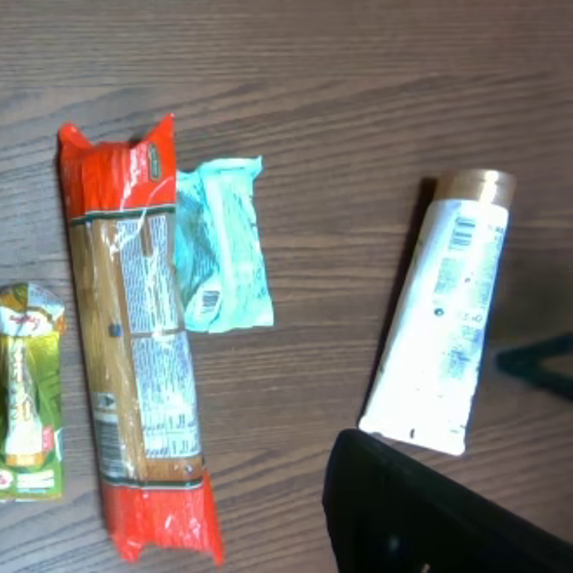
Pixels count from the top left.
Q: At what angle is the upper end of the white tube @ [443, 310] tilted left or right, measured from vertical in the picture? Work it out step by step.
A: Ends: upper [476, 170]; lower [411, 446]
Result: 13° right
